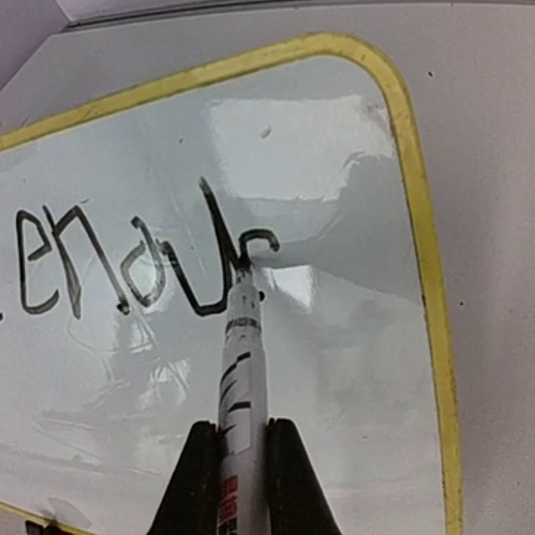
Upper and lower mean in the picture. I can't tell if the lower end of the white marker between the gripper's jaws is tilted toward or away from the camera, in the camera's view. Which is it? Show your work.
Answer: Ends: lower <243, 534>; upper <242, 268>
Axis, upper to lower (right, down, forward): [0.04, 0.49, -0.87]
Result: toward
